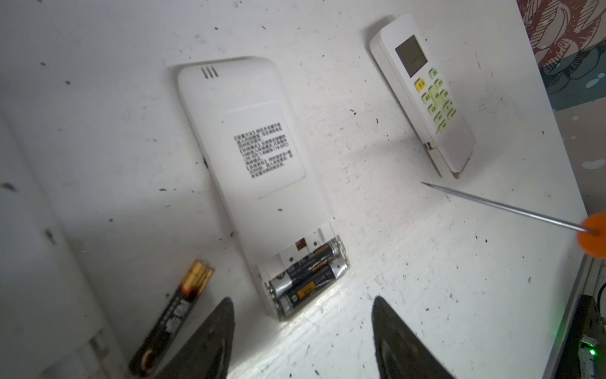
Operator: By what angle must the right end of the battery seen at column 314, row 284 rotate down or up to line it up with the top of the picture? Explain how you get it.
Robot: Ends: right column 345, row 261; left column 280, row 308
Result: turn it 36° down
